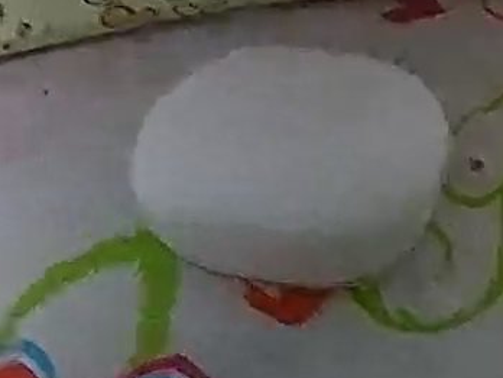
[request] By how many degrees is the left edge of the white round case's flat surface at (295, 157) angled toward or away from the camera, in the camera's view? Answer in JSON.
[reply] {"direction": "away", "degrees": 7}
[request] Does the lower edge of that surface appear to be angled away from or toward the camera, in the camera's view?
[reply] toward
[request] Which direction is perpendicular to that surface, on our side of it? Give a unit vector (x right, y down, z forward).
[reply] (-0.14, -0.63, -0.76)
